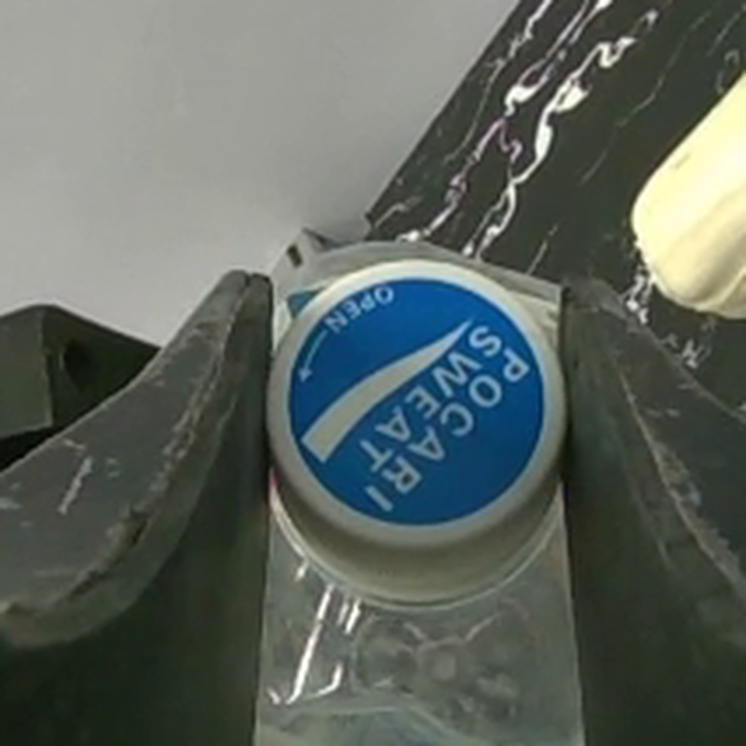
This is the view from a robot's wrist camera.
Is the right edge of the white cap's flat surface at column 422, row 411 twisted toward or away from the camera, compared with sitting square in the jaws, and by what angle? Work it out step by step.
Normal (right, down, forward): x=0.01, y=-0.22, z=-0.98
Line between the fingertips: x=1.00, y=0.00, z=-0.06
Result: away from the camera by 4 deg
